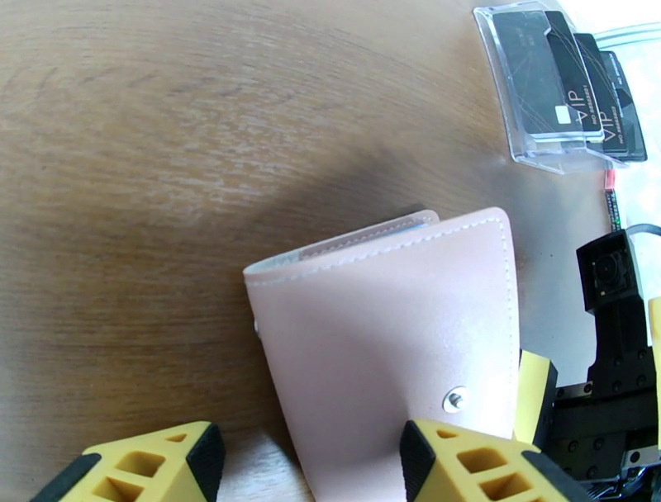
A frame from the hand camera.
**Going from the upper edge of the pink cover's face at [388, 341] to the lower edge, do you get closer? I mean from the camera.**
No

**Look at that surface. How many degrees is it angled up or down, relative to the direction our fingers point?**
Up by 20 degrees

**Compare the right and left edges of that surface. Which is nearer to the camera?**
Left

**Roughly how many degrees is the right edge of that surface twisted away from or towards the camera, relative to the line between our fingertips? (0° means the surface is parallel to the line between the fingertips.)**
Away by 5 degrees

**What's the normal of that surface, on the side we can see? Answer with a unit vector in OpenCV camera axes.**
(0.13, 0.10, -0.99)

